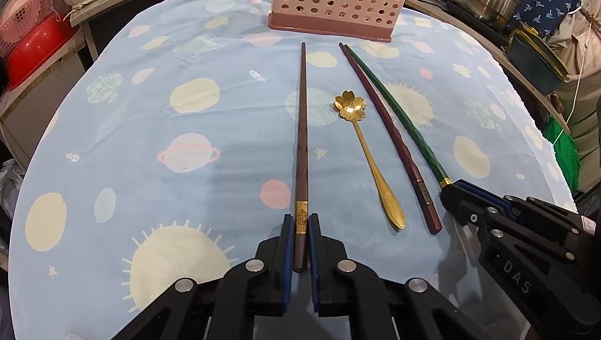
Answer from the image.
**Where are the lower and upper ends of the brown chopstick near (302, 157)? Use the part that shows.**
(300, 272) and (303, 42)

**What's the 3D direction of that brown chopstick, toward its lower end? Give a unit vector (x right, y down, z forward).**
[-0.01, 0.82, -0.57]

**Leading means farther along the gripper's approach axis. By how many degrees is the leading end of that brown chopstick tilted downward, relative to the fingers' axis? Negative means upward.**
-38

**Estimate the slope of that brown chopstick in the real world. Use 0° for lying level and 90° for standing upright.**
2°

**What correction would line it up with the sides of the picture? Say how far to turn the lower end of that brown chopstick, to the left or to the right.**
Turn it 1° right

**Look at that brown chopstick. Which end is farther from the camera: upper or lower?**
Upper

